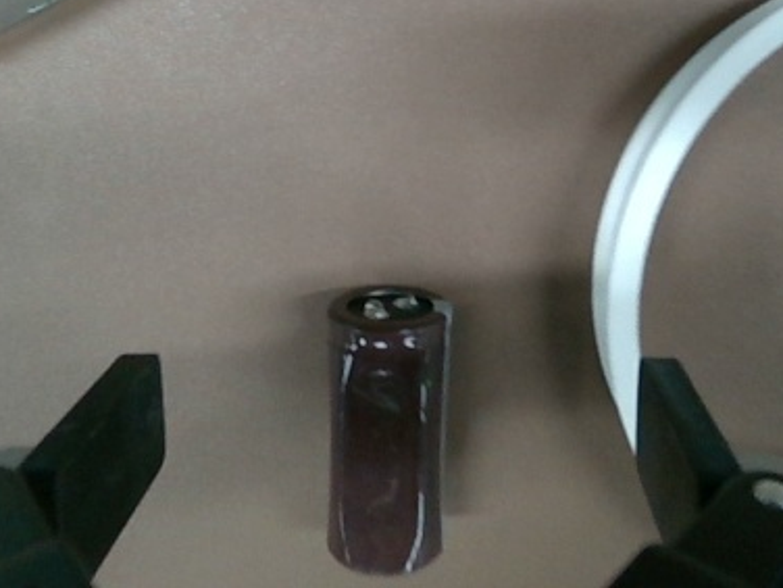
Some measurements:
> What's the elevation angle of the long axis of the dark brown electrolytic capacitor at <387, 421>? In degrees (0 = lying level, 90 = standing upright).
1°
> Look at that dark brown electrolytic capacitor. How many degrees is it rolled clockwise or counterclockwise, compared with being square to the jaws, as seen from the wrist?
CW by 3°
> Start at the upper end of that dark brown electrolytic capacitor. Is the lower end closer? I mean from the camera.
no
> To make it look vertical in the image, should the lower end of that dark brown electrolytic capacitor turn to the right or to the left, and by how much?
turn it right by 1°
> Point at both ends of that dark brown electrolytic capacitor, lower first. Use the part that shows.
<384, 572> and <390, 286>
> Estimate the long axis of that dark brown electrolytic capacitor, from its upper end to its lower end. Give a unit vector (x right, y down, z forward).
[-0.01, 0.95, 0.31]
